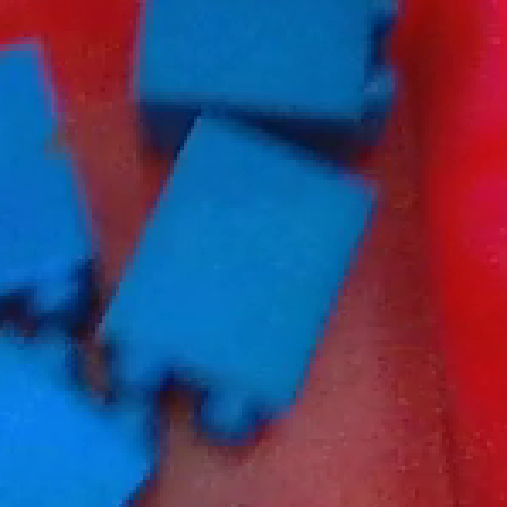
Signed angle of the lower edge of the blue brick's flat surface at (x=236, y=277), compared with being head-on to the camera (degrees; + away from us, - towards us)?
-12
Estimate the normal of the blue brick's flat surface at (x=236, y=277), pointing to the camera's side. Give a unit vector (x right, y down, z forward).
(0.09, -0.23, -0.97)
